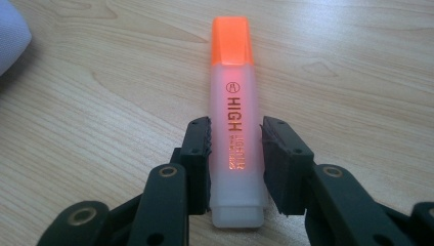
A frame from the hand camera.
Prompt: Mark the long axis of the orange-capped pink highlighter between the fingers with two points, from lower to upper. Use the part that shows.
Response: column 239, row 227 and column 229, row 16

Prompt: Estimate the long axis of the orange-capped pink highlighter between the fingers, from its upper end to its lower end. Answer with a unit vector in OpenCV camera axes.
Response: [0.01, 0.92, -0.40]

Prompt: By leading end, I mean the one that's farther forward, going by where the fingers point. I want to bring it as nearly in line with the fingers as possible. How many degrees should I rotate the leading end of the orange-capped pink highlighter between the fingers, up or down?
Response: Turn it 49° down.

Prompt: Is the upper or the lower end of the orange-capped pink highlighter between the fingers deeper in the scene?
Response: The upper end.

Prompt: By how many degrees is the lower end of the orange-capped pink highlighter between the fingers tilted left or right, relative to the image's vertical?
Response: 2° right.

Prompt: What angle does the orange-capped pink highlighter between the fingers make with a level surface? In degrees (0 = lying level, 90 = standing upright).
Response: 4°.

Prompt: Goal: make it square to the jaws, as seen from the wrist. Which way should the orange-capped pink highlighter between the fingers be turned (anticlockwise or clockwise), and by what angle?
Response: Turn it 1° clockwise.

